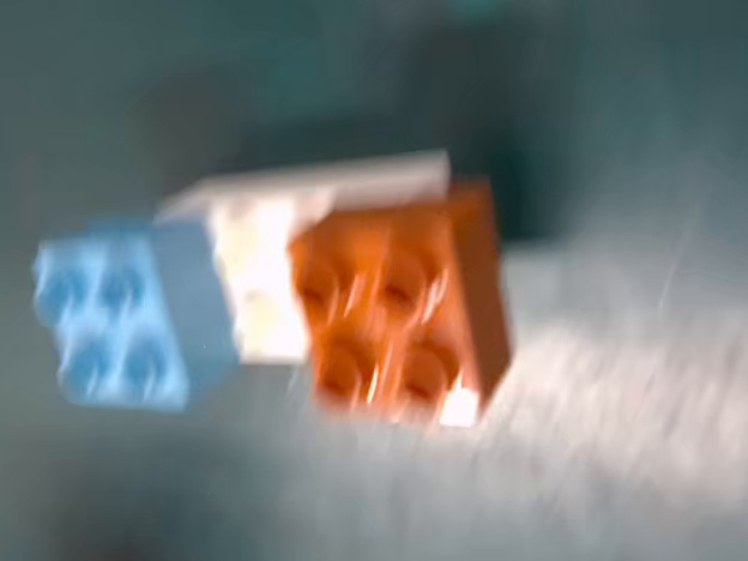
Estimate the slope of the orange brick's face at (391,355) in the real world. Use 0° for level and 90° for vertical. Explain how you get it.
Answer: Normal (right, down, forward): [-0.37, 0.23, -0.90]
Up: [-0.42, 0.38, -0.83]
Result: 10°
